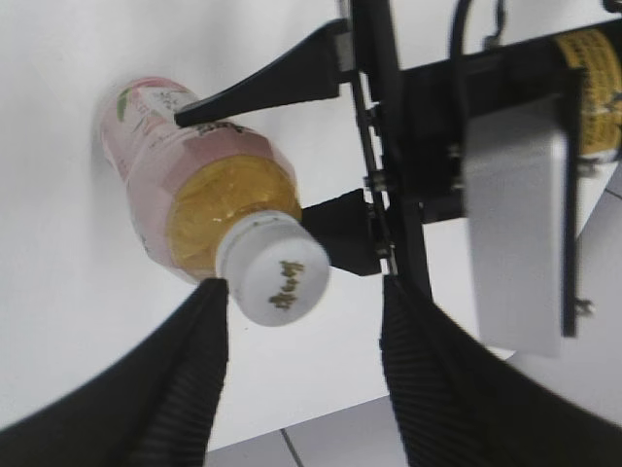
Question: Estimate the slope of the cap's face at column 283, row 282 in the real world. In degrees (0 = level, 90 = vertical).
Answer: 7 degrees

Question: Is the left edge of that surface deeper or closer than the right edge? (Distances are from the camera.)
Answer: Closer

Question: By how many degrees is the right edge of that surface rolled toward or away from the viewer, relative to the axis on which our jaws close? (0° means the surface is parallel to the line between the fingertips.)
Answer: Away by 25 degrees

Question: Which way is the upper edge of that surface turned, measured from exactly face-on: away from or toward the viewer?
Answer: Toward

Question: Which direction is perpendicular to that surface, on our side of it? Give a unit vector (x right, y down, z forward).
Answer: (0.44, 0.38, -0.81)

